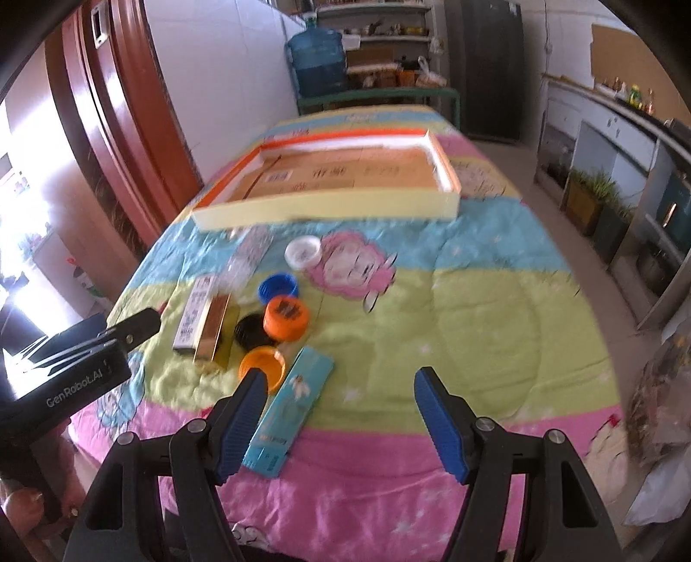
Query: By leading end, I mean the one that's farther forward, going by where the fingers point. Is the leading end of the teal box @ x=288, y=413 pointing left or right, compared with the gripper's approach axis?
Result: Right
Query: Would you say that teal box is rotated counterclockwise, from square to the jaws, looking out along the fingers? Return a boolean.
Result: False
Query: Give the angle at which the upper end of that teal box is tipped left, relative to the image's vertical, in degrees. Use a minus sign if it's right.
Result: -29
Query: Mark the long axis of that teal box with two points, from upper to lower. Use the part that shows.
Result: x=320, y=353 and x=255, y=472
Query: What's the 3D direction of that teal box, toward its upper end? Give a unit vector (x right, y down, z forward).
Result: x=0.41, y=-0.71, z=0.58
